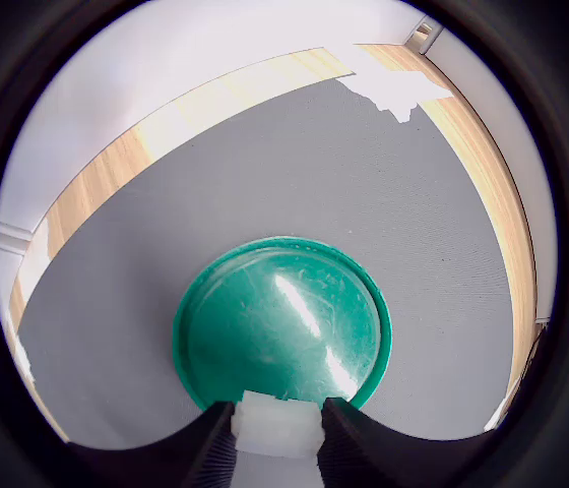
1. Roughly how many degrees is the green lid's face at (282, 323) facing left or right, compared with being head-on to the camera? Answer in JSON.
{"direction": "right", "degrees": 6}
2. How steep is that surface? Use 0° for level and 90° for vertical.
1°
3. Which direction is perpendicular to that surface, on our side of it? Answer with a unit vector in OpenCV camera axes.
[0.11, -0.14, -0.98]
